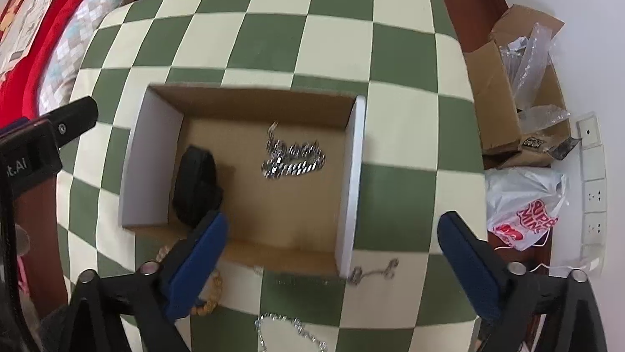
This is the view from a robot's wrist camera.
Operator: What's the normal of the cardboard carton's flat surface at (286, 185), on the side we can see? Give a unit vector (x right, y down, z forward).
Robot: (-0.05, -0.08, -1.00)
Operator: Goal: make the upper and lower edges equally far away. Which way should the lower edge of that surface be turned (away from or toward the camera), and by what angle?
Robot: Turn it away from the camera by 3°
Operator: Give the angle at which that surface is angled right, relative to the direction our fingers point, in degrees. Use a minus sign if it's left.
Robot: 1
